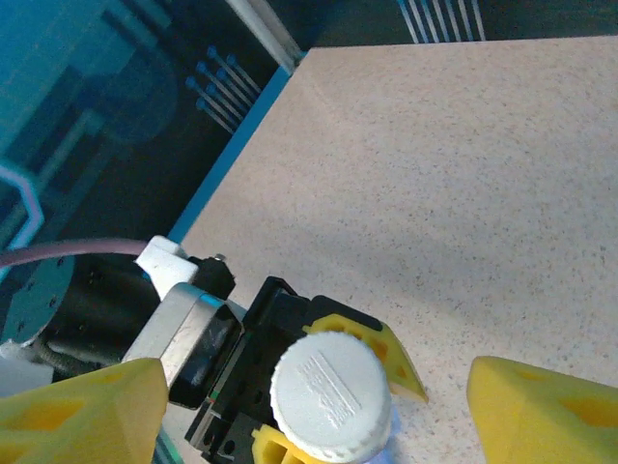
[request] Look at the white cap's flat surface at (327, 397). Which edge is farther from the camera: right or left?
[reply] the left edge
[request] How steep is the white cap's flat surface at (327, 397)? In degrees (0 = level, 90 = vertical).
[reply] 22°
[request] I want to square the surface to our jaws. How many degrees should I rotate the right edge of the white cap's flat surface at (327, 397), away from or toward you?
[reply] turn it 10° away from me
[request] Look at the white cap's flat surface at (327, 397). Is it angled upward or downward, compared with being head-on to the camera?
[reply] upward
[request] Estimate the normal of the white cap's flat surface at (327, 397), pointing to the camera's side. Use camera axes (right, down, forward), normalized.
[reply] (-0.20, -0.54, -0.82)
